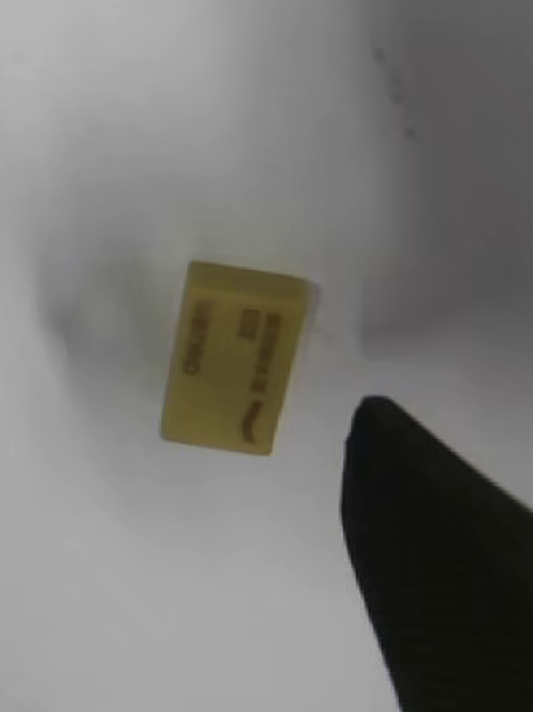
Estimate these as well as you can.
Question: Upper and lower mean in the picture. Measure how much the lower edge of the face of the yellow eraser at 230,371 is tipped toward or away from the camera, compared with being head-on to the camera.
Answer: away from the camera by 26 degrees

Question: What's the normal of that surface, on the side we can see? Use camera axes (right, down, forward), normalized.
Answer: (0.03, 0.43, -0.90)

